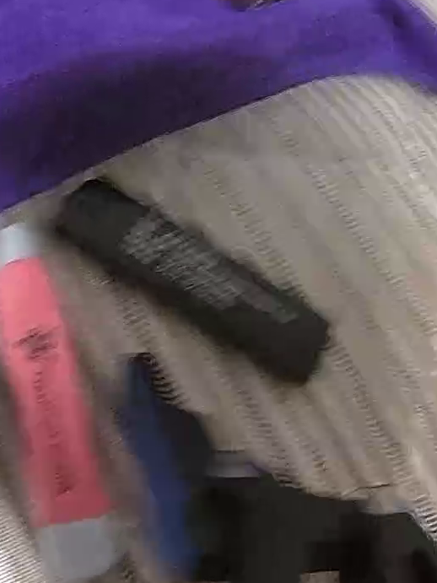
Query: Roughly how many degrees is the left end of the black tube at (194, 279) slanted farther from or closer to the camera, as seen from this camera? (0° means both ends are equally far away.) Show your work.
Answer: Ends: left (63, 200); right (322, 361)
Axis, right to left (right, down, forward): x=-0.85, y=-0.52, z=-0.08
Result: closer to the camera by 2 degrees
